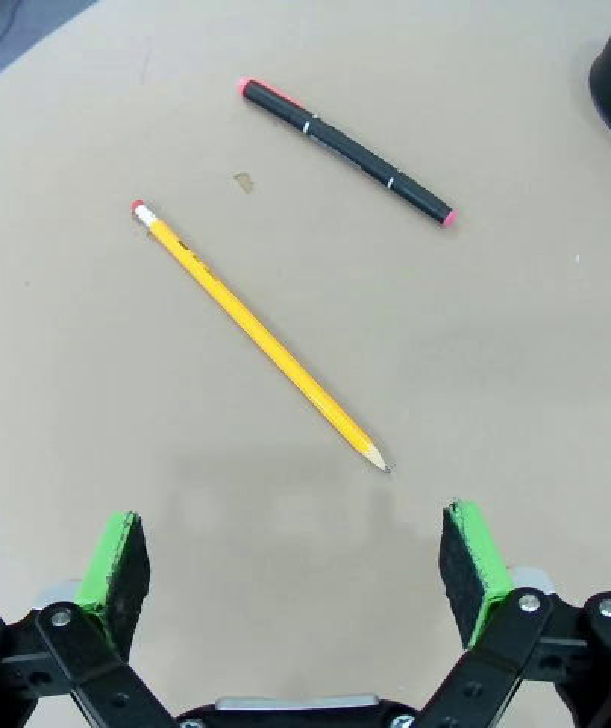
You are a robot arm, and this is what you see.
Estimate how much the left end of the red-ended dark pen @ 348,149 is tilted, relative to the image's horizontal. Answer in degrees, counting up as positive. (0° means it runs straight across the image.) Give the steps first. Ends: left 240,82; right 452,221
Result: 33
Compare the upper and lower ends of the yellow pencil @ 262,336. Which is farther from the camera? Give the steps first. Ends: lower 388,471; upper 135,202
Axis, upper to lower (right, down, forward): (0.68, 0.72, -0.15)
Result: the upper end
